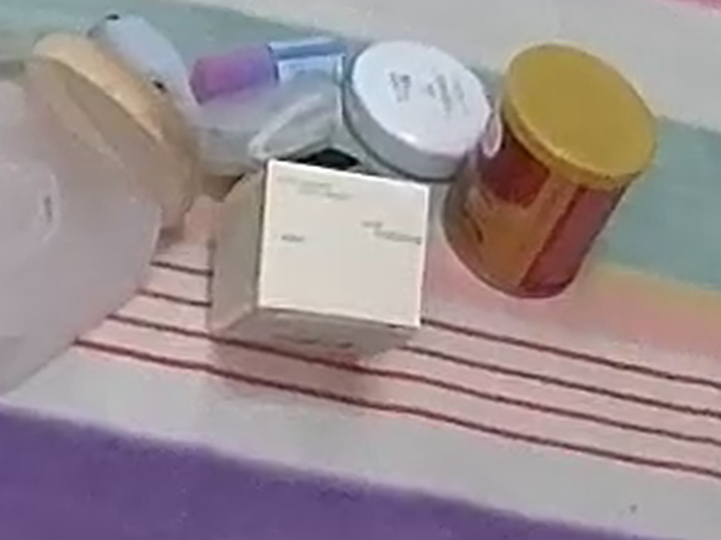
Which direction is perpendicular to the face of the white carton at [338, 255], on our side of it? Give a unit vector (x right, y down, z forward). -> [0.34, -0.21, -0.92]
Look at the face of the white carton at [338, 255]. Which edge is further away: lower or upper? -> Upper.
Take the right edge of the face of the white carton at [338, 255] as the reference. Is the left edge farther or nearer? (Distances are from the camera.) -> Nearer.
